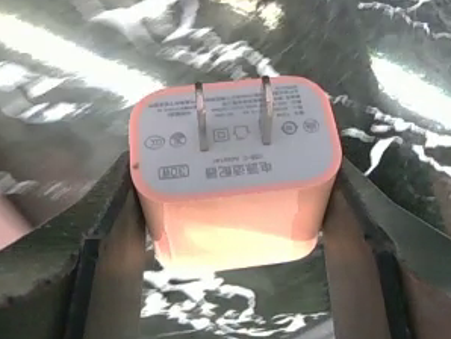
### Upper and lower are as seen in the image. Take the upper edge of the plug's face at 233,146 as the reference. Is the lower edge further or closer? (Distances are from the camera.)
closer

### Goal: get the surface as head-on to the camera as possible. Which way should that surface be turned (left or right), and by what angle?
0°

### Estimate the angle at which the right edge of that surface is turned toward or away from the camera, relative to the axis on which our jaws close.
away from the camera by 1°

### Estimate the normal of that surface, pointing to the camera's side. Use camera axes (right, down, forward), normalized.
[-0.01, -0.34, -0.94]

